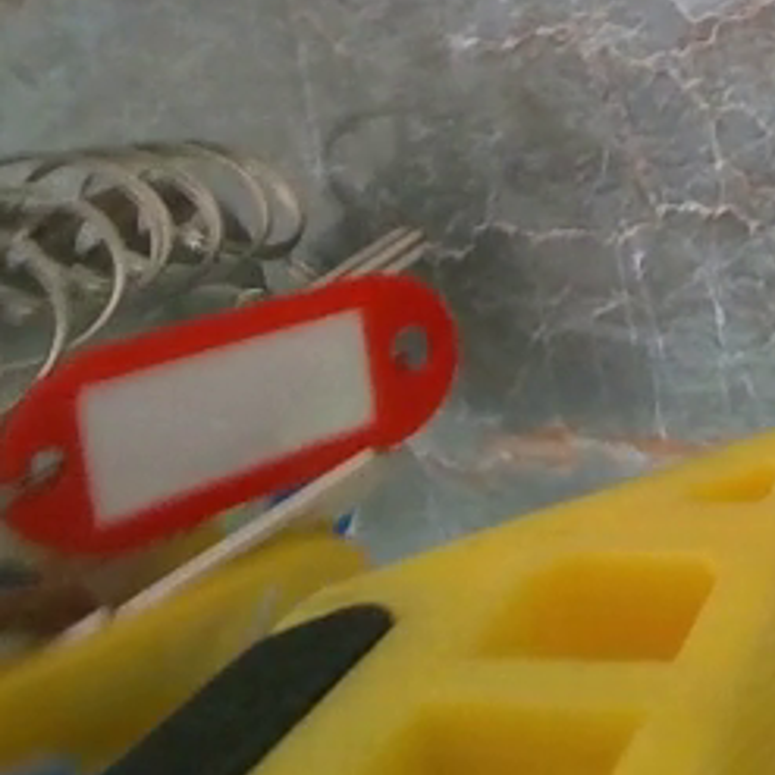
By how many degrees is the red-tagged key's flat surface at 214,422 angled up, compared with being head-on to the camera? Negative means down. -3
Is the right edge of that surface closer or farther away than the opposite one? Farther away
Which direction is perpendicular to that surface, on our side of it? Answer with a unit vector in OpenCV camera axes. [0.40, 0.04, -0.92]
